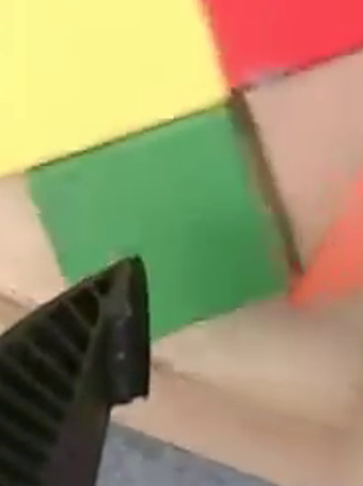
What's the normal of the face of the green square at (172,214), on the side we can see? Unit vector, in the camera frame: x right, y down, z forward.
[0.13, 0.32, -0.94]
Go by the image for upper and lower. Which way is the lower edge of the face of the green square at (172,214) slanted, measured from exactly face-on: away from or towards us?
Away.
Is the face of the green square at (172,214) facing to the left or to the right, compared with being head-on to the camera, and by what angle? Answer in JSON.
{"direction": "right", "degrees": 7}
